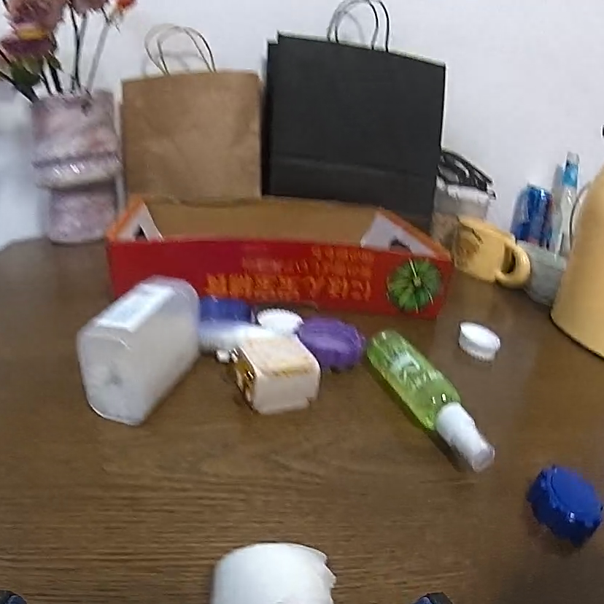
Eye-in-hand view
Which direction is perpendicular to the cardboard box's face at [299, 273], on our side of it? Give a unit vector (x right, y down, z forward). (0.18, 0.44, -0.88)
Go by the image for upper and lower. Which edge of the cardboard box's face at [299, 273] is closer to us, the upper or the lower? upper
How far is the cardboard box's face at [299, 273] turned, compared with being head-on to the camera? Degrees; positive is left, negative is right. -11
